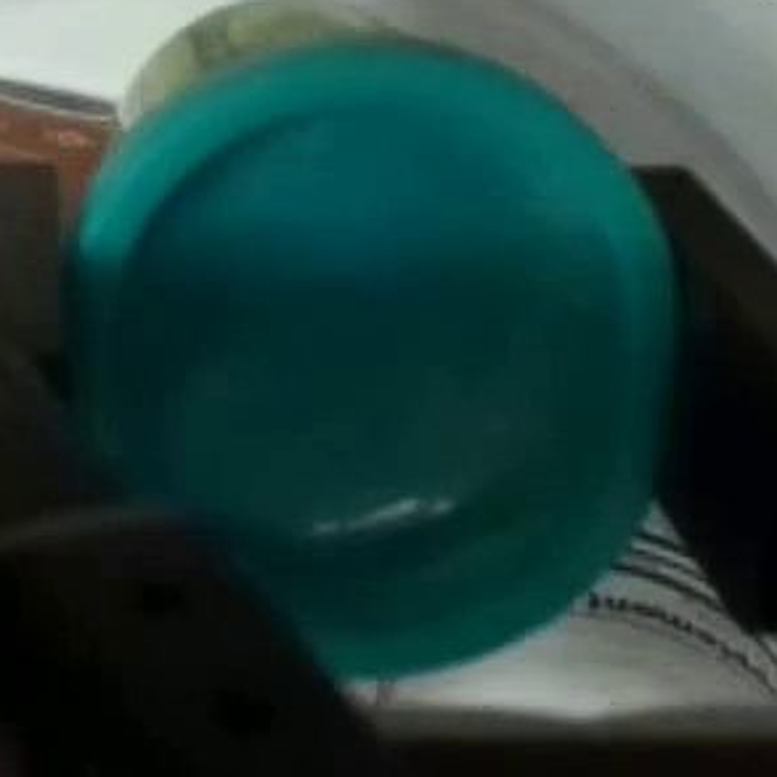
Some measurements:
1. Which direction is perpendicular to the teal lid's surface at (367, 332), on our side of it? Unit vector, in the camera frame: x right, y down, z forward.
[0.19, 0.36, -0.91]
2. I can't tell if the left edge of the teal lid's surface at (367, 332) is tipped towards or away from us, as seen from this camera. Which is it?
towards
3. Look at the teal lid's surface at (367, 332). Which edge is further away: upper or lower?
lower
